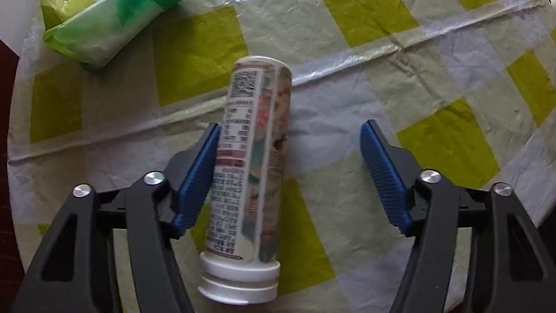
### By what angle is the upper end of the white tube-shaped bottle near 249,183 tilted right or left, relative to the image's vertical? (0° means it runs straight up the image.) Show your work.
Ends: upper 267,57; lower 235,305
Result: right by 7°

